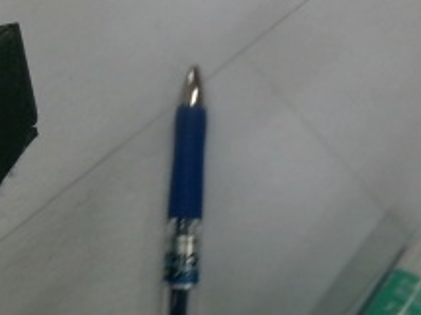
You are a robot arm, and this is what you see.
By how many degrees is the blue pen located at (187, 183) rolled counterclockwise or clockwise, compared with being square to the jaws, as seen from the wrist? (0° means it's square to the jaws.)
CW by 2 deg
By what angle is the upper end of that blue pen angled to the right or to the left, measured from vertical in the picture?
right by 3 deg
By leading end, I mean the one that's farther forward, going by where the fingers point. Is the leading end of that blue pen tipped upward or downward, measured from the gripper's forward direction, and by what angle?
up by 51 deg
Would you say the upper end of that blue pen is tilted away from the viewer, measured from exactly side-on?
yes
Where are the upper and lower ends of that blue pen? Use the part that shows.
(193, 67) and (180, 314)
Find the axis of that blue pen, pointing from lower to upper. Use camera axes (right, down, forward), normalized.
(0.03, -0.98, 0.20)
